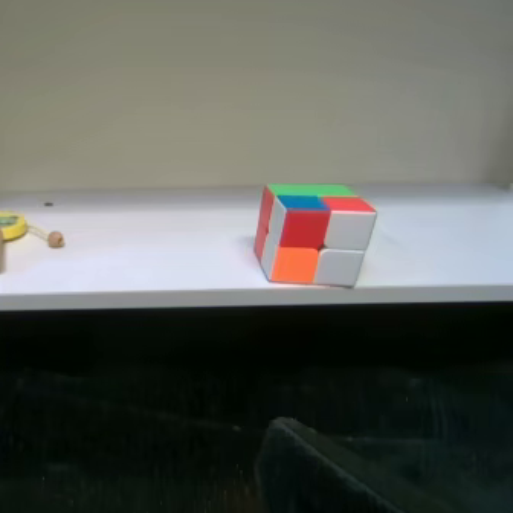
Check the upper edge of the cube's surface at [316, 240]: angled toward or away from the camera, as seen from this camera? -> Toward
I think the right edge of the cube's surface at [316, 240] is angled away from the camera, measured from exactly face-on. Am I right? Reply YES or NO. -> YES
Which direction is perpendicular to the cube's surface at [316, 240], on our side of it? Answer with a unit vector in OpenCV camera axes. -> (0.14, 0.32, -0.94)
